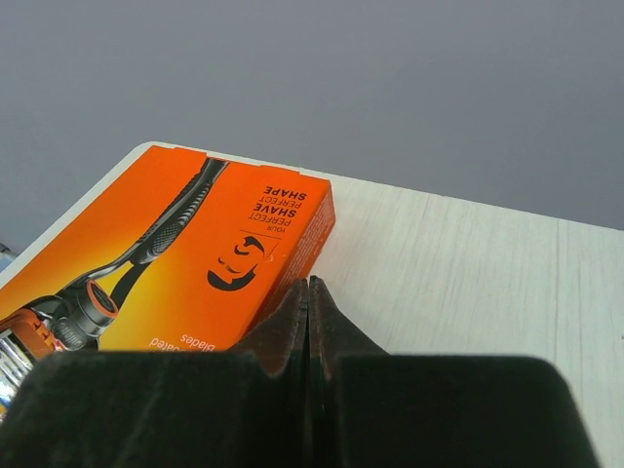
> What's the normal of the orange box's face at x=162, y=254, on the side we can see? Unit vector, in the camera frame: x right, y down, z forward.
x=-0.11, y=-0.63, z=-0.77
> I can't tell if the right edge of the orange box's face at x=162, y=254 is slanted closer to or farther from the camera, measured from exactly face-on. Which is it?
closer to the camera
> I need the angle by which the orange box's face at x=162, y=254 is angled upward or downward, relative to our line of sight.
upward by 39 deg
